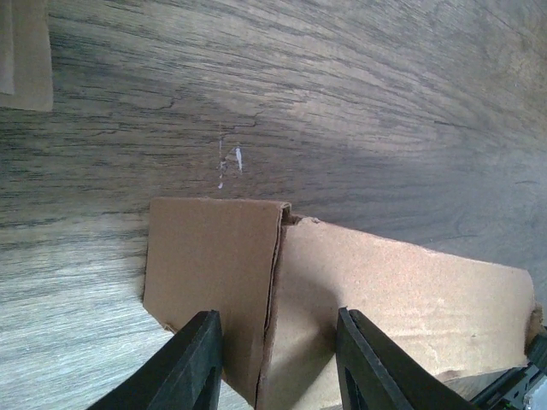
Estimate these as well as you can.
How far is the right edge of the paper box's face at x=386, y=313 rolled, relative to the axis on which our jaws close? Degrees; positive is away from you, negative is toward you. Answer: 36
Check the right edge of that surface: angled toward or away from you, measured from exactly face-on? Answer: away from me
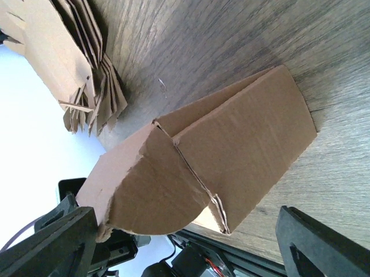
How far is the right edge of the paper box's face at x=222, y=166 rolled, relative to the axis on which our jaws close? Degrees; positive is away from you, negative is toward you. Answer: 30
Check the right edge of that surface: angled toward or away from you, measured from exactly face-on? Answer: away from me
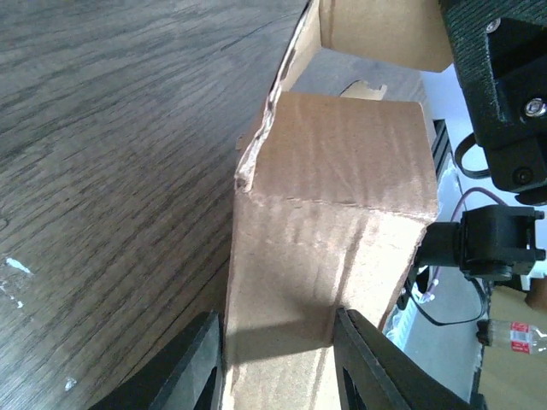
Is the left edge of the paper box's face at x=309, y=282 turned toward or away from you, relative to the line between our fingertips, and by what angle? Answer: toward me by 1°
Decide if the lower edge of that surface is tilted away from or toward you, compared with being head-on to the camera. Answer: away from me
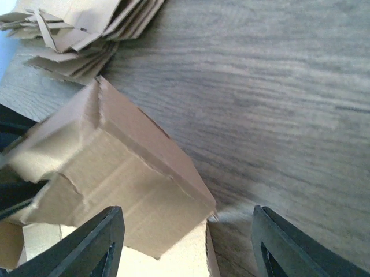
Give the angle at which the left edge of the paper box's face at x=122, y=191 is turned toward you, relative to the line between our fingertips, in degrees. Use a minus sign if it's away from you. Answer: 16
